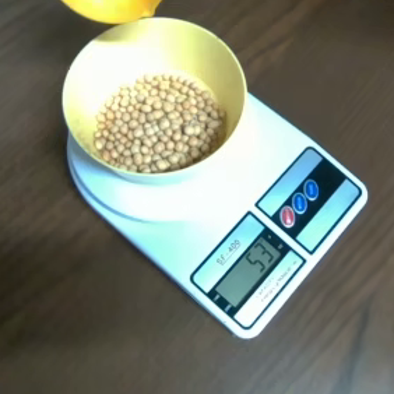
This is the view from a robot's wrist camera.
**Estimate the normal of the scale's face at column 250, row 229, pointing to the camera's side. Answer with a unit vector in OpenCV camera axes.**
x=0.07, y=-0.34, z=-0.94

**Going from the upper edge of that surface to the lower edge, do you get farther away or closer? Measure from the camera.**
closer

